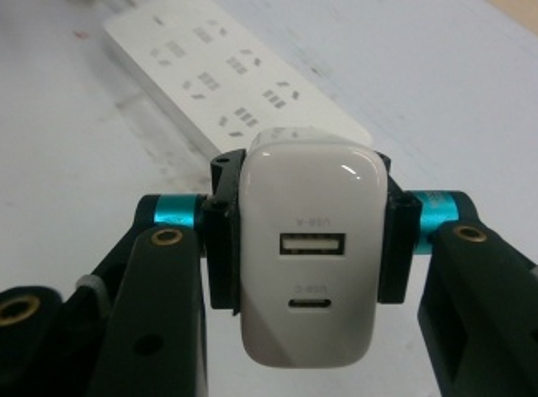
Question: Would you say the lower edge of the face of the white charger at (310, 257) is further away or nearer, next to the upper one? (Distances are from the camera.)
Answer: Further away.

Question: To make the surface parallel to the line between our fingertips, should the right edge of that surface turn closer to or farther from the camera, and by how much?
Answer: Turn it 2° farther from the camera.

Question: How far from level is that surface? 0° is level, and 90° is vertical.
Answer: 40°.

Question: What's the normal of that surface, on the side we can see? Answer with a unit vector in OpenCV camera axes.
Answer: x=-0.03, y=0.22, z=-0.97

